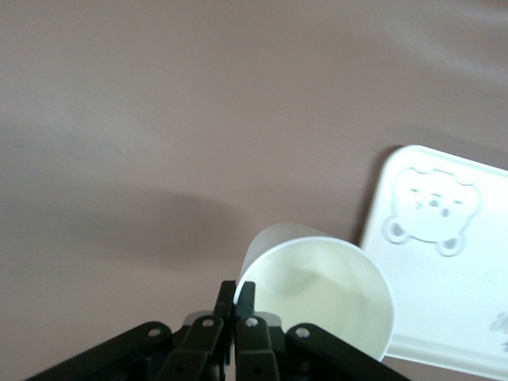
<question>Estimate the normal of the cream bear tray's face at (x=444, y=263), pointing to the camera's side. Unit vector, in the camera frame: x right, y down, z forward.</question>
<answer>[0.08, 0.08, -0.99]</answer>
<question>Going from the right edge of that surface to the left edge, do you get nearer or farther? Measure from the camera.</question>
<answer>Nearer</answer>
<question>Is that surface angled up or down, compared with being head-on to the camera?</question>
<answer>Down</answer>
